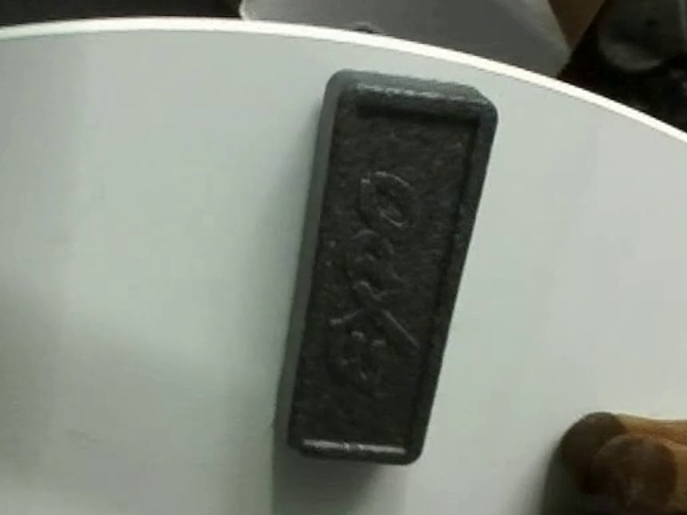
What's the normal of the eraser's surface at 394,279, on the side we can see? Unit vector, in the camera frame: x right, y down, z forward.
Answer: x=0.12, y=0.24, z=-0.96
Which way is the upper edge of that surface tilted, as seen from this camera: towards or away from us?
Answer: towards
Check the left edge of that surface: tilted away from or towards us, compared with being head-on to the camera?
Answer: towards
